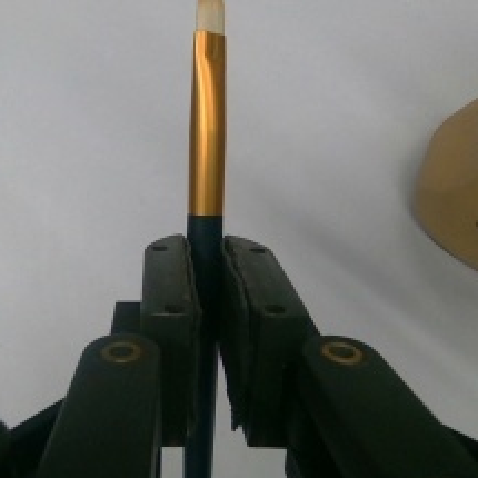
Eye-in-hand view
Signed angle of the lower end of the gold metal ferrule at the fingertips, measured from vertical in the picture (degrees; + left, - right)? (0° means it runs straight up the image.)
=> 1
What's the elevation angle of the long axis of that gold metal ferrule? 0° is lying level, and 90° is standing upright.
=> 23°
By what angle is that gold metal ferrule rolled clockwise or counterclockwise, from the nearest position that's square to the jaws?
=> 0°
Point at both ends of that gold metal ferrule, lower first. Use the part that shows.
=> (x=206, y=214) and (x=209, y=32)
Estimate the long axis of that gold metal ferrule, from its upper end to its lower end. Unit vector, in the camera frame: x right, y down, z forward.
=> x=-0.02, y=0.99, z=0.10
